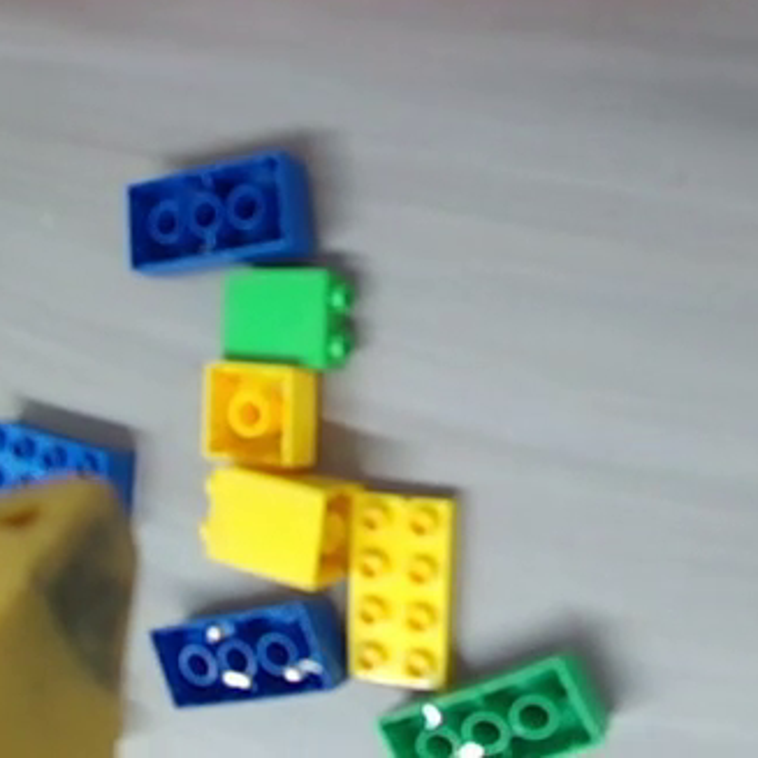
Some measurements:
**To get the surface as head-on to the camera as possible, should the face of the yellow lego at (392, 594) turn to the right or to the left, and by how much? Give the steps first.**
Normal (right, down, forward): x=-0.36, y=-0.04, z=-0.93
Result: turn it 21° to the right

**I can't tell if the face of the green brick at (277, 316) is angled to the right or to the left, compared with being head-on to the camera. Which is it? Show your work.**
Normal (right, down, forward): x=-0.38, y=-0.02, z=-0.93
Result: to the left

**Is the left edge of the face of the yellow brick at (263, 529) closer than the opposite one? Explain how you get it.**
Normal (right, down, forward): x=-0.39, y=-0.02, z=-0.92
Result: nope

